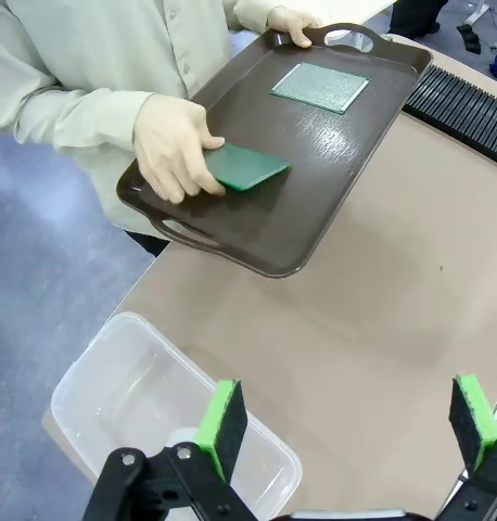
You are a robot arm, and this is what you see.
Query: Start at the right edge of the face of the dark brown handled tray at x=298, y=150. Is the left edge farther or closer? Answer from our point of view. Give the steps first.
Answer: Normal (right, down, forward): (-0.27, -0.47, -0.84)
Result: farther
